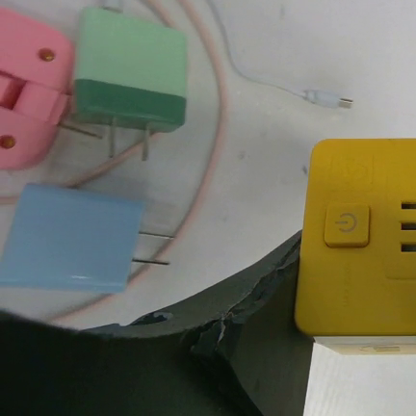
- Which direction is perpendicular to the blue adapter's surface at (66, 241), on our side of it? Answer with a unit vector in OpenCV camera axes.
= (0.05, -0.06, -1.00)
